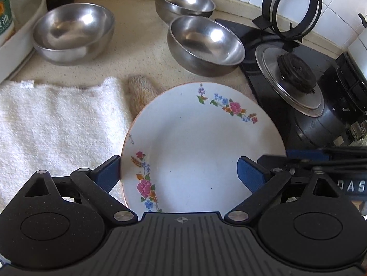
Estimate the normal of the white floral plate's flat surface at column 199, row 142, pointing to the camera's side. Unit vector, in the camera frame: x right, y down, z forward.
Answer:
(0.25, -0.14, -0.96)
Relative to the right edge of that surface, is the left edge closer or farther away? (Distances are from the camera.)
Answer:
closer
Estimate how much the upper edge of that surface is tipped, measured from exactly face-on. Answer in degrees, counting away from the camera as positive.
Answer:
7
